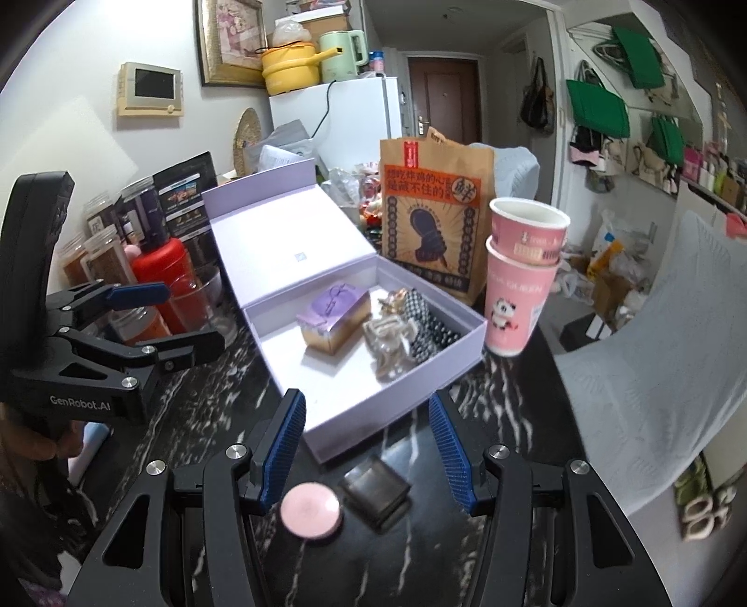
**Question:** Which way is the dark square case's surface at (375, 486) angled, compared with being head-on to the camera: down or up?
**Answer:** up

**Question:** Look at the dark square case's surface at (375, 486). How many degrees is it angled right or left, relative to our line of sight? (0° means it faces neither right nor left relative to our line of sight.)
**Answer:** 1 degree left

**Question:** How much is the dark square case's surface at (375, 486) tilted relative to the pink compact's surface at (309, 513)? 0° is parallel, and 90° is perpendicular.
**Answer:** 4 degrees

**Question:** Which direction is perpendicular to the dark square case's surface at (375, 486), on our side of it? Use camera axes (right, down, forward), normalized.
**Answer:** [-0.03, -0.78, -0.62]

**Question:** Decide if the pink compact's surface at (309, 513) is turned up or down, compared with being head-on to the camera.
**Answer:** up

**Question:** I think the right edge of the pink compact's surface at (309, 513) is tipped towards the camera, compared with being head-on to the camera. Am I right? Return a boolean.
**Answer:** true

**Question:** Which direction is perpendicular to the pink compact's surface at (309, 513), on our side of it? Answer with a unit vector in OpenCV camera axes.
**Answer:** [-0.08, -0.81, -0.58]

